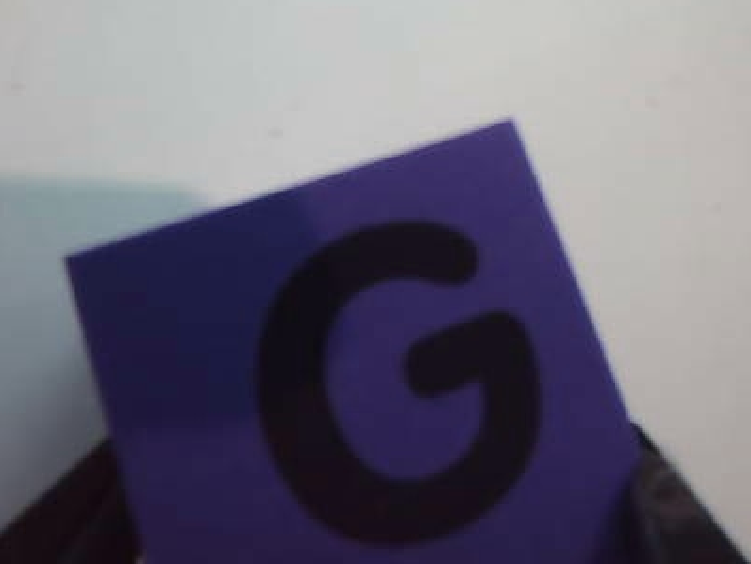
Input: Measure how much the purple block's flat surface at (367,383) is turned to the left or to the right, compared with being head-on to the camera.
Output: right by 6 deg
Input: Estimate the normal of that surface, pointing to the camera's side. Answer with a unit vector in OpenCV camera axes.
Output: [0.11, -0.07, -0.99]
